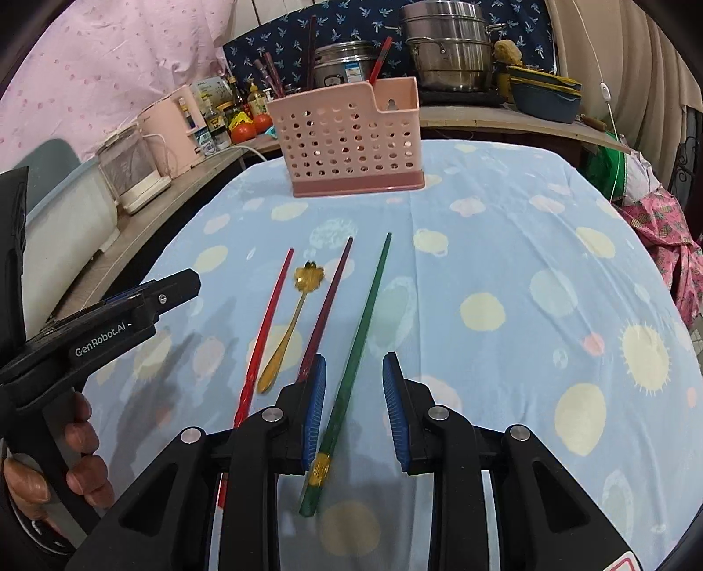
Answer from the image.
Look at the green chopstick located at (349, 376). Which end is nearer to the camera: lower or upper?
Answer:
lower
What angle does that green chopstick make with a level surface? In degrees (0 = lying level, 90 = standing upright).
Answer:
1 degree
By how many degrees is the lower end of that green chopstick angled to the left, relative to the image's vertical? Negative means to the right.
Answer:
17
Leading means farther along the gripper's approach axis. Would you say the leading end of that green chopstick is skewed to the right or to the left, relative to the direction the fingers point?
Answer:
right
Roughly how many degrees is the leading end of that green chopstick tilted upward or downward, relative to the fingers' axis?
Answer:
35 degrees up
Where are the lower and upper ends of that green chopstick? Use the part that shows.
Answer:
(304, 516) and (390, 232)
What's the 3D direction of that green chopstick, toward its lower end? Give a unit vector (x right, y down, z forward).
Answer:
[-0.26, 0.71, -0.66]
